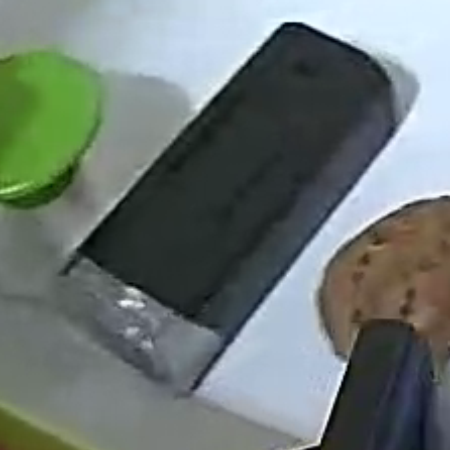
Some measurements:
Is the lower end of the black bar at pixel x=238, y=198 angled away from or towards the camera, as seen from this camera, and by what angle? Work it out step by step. Ends: lower x=109, y=353; upper x=369, y=45
Axis, upper to lower (right, down, forward): x=-0.60, y=0.71, z=-0.35
Result: Towards the camera by 22°.
